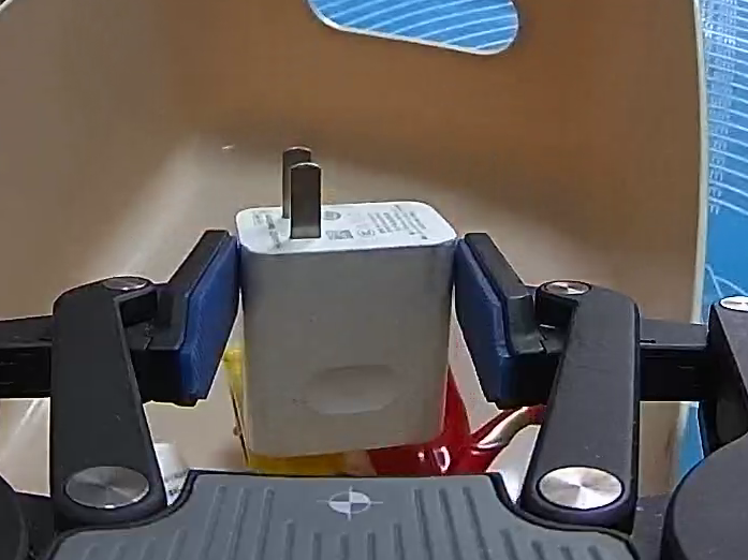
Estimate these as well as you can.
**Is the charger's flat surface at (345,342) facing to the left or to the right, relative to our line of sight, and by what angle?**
11° to the right

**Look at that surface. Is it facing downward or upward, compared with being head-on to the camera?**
Downward

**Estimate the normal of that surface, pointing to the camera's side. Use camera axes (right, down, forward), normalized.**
x=0.19, y=0.48, z=-0.86

